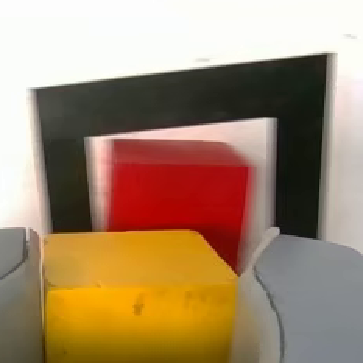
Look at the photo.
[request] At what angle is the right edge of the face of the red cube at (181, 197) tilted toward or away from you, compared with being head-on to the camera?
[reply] 7 degrees away from me
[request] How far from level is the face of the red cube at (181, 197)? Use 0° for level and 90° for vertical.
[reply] 4 degrees
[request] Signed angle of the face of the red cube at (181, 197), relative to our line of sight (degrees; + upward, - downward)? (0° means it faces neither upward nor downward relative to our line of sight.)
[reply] -11
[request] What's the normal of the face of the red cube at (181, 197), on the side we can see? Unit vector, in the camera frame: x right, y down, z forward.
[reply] [0.12, 0.16, -0.98]
